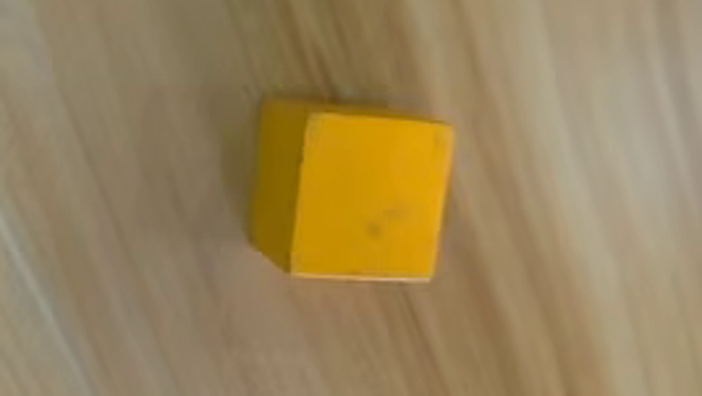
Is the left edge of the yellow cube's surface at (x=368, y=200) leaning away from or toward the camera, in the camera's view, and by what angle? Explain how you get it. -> Normal (right, down, forward): [0.35, 0.17, -0.92]
Result: 22° toward
